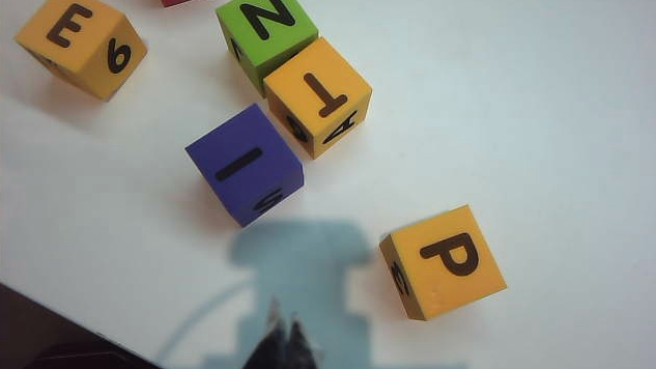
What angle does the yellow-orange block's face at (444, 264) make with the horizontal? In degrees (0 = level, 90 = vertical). 0 degrees
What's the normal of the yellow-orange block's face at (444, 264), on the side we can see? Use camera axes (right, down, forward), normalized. (0.03, -0.25, -0.97)
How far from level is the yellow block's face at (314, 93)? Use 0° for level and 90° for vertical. 0 degrees
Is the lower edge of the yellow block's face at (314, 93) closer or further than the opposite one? closer
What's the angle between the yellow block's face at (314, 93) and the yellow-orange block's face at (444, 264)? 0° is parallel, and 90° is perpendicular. 1 degree
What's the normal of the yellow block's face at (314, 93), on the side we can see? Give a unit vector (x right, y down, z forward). (0.03, -0.24, -0.97)
